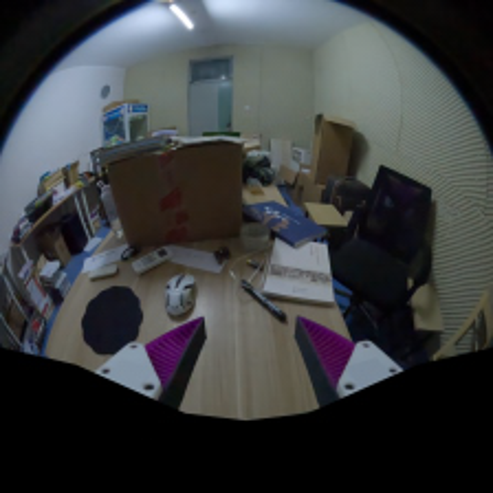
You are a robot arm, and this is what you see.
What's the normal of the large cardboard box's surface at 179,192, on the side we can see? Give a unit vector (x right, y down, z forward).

(0.18, 0.58, -0.80)

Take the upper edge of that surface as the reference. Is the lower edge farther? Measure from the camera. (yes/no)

Yes

